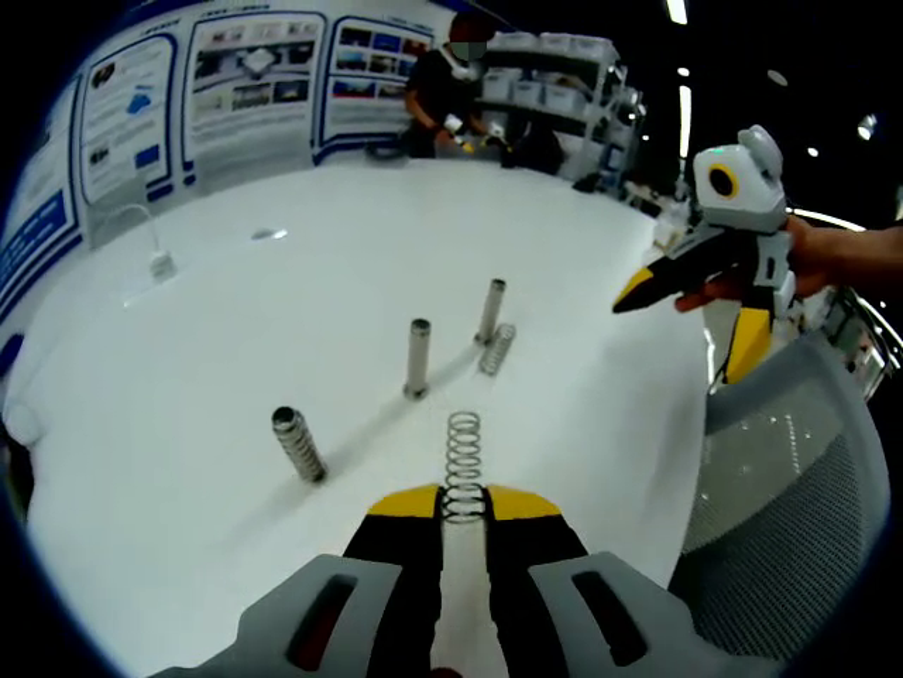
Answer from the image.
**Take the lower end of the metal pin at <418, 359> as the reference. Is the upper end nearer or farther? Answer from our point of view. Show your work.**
Ends: upper <421, 319>; lower <415, 399>
Axis, lower to upper (right, down, forward): [0.14, -0.75, -0.65]
Result: nearer

